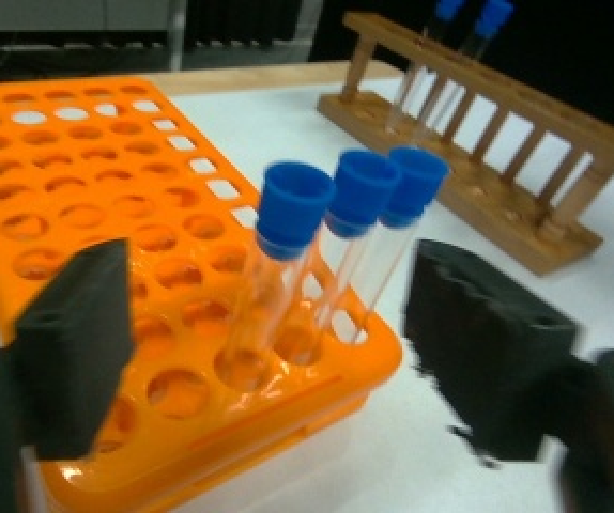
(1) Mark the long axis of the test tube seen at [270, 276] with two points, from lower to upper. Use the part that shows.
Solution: [236, 389] and [304, 164]
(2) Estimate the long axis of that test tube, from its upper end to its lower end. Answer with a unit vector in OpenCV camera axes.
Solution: x=-0.25, y=0.70, z=0.67
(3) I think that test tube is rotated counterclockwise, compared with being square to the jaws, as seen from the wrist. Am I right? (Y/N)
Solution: N
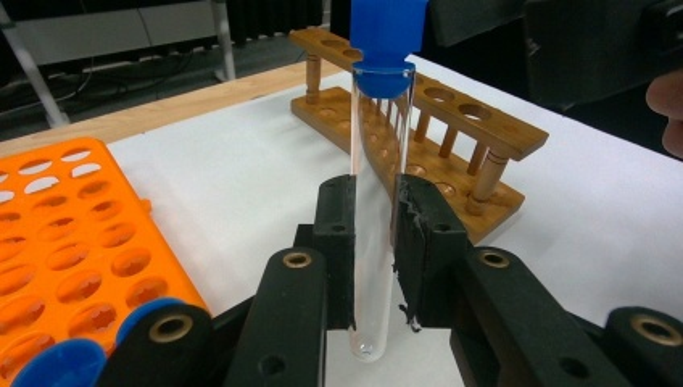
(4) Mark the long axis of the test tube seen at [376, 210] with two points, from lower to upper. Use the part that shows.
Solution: [370, 362] and [381, 63]
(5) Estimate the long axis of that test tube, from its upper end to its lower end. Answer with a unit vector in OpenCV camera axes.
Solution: x=0.02, y=0.89, z=0.46
